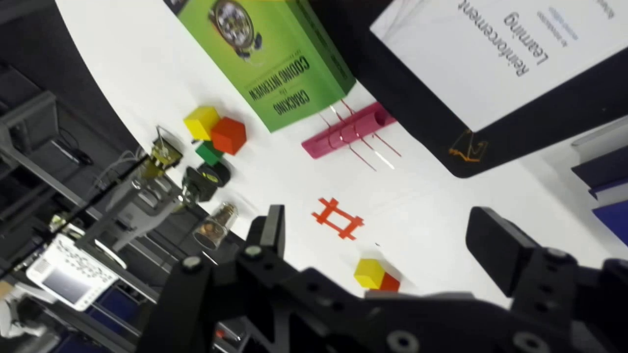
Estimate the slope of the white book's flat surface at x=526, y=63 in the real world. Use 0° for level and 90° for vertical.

1°

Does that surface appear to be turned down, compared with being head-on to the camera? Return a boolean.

true

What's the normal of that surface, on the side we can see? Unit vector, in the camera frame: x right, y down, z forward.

[-0.42, 0.68, -0.60]

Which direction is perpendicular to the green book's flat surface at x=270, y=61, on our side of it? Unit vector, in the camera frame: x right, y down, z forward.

[-0.44, 0.66, -0.61]

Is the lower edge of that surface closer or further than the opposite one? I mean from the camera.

further

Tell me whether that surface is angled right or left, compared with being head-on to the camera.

left

